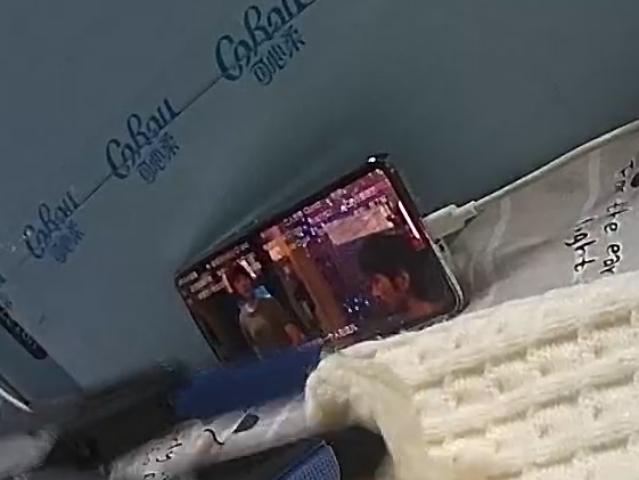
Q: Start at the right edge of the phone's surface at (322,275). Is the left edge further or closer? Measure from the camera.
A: further
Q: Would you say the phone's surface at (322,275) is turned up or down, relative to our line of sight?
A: down
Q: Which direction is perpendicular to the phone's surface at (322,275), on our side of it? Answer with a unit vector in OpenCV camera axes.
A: x=-0.57, y=0.30, z=-0.77
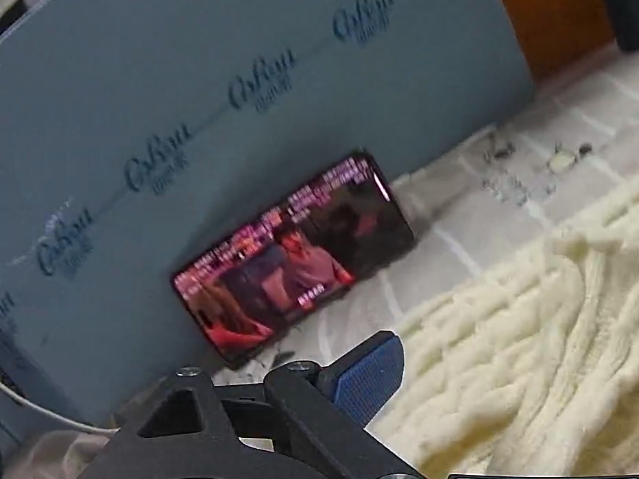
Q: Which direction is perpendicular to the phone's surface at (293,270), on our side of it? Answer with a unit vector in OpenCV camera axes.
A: x=-0.04, y=0.05, z=-1.00
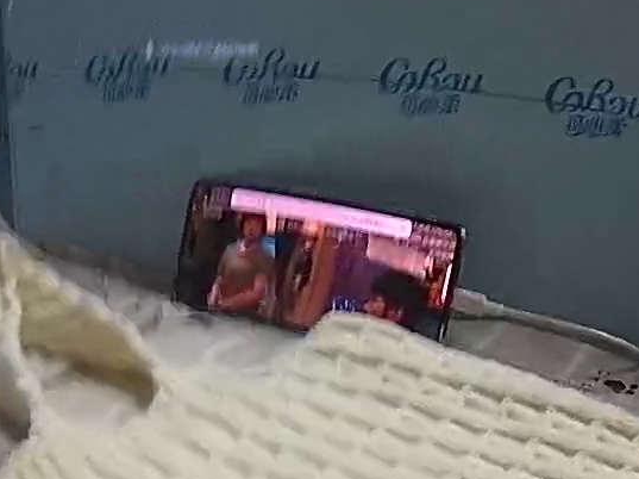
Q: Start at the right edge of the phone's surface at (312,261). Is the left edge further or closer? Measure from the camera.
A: further
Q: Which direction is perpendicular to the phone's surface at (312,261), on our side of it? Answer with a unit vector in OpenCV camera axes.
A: x=-0.38, y=-0.19, z=-0.91
